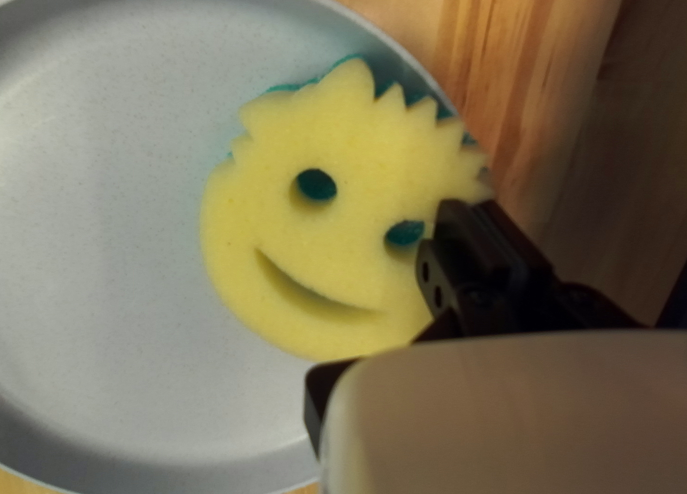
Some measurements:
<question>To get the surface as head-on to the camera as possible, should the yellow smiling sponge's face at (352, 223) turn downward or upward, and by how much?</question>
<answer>Turn it 18 deg upward.</answer>
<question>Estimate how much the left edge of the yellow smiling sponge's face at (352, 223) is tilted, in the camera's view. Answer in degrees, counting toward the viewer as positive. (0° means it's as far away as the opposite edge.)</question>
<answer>0</answer>
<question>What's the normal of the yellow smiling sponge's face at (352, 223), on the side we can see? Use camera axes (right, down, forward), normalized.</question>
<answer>x=-0.02, y=0.35, z=-0.94</answer>
